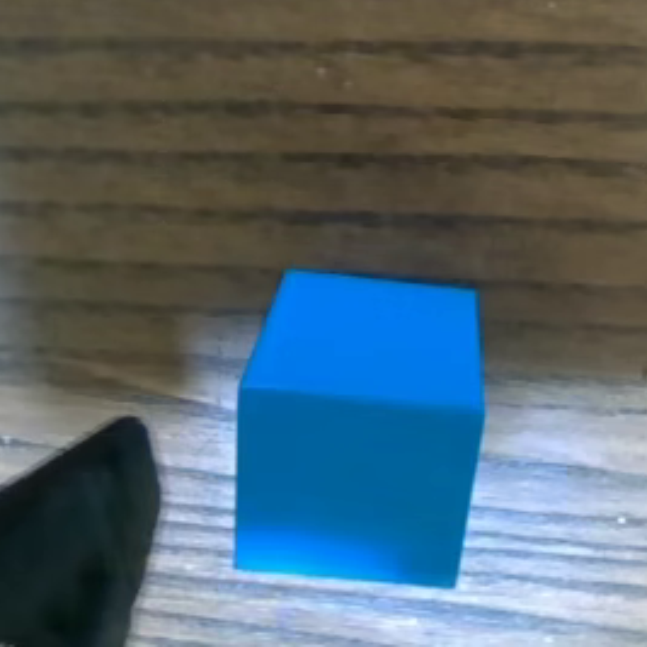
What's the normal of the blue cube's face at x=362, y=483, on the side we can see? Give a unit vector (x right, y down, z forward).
[-0.13, 0.43, -0.89]
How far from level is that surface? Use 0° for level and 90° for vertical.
2 degrees
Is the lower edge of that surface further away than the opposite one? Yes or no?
Yes
